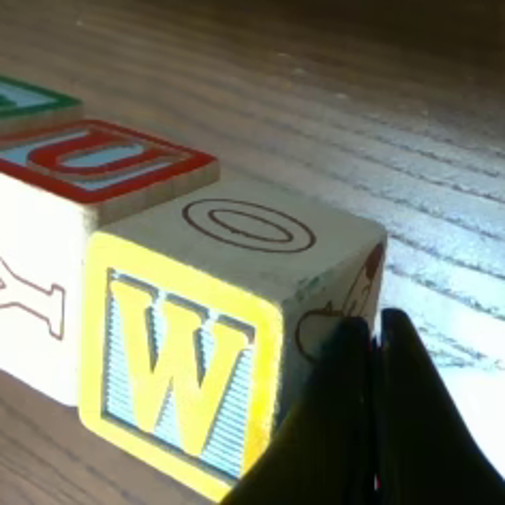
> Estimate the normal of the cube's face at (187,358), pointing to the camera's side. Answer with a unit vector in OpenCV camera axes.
x=-0.53, y=0.28, z=-0.80
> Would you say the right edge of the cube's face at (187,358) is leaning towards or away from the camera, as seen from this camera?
Towards the camera.
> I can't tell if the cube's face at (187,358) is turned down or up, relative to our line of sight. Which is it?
Down.
